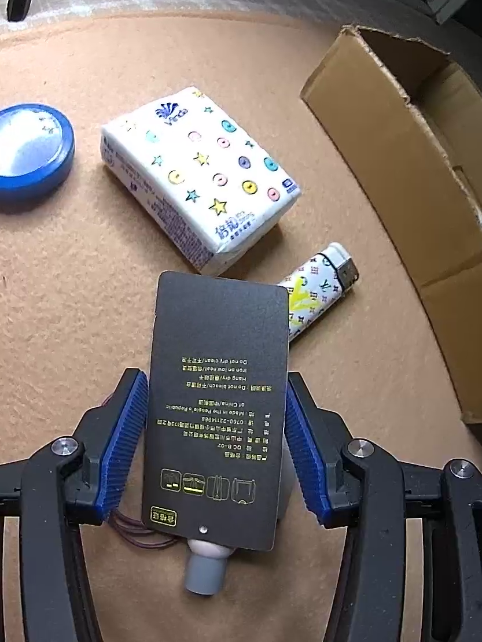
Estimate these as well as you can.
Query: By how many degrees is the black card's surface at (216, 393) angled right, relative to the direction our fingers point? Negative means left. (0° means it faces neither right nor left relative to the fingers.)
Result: -13
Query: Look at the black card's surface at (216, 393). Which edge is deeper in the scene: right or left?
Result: Left.
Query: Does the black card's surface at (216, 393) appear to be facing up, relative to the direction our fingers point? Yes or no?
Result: Yes.
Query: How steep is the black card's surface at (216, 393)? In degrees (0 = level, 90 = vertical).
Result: 28 deg.
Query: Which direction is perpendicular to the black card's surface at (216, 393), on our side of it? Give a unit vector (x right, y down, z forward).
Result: x=-0.10, y=-0.23, z=-0.97
